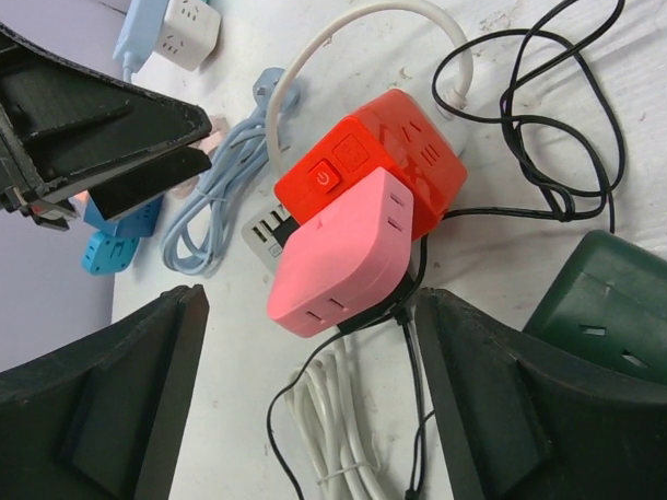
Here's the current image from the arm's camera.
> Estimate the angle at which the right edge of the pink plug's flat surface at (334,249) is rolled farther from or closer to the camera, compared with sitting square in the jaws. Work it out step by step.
Normal (right, down, forward): [-0.71, -0.52, -0.47]
Line between the fingertips: [1.00, 0.00, 0.04]
Result: closer by 47 degrees
